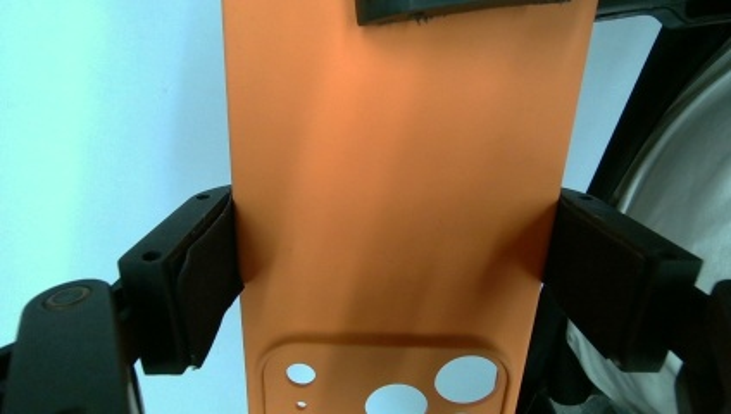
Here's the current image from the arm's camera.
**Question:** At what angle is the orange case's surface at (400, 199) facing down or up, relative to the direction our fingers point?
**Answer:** 0 deg

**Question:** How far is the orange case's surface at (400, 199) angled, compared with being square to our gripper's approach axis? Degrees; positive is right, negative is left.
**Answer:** 0

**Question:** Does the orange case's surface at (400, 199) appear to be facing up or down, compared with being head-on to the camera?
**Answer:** down

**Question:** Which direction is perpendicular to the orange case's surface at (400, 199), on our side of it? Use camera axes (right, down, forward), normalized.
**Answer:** (-0.01, 0.30, -0.95)

